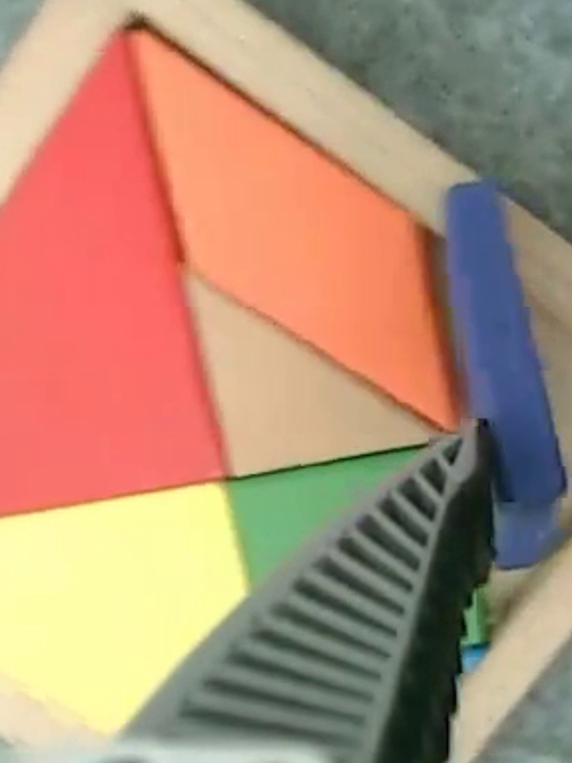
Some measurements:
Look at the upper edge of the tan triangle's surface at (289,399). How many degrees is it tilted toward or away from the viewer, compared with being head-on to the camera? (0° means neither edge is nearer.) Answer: Toward by 18°
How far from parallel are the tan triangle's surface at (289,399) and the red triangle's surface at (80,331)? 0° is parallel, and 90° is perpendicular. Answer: 2°
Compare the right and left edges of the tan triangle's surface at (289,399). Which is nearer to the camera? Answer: Right
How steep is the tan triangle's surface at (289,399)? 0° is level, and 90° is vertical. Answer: 3°
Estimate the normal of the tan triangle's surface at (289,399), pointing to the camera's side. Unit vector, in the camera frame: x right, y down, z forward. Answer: x=-0.23, y=0.28, z=-0.93
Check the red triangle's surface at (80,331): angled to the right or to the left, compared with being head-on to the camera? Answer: Left
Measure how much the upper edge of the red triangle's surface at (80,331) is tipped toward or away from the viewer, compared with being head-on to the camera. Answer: Toward by 13°
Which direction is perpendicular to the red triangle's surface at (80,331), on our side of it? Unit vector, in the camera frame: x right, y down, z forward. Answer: x=-0.27, y=0.26, z=-0.93
